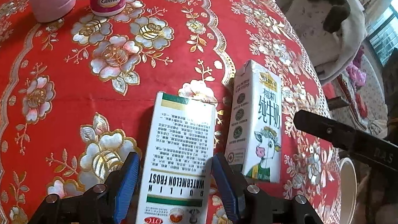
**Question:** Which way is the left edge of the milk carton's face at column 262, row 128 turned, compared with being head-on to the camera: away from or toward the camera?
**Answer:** Toward.

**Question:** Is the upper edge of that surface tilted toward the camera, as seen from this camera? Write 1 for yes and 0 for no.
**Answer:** 0

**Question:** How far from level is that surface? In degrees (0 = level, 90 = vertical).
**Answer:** 4 degrees.

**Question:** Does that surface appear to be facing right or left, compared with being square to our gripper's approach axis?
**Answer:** Right.

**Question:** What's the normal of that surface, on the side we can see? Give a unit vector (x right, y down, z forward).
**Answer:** x=0.39, y=-0.30, z=-0.87

